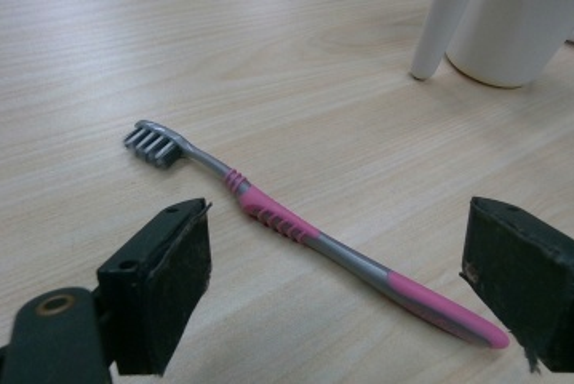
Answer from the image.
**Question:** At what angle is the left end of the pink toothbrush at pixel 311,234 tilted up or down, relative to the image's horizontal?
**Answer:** Up by 33 deg.

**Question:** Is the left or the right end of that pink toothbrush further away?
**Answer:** The left end.

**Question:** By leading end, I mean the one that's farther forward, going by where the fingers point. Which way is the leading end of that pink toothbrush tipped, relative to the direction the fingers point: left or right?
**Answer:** Left.

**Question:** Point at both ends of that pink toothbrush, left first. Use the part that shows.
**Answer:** 136,121 and 501,356

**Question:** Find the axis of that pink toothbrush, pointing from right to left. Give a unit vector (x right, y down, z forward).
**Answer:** [-0.81, -0.50, 0.31]

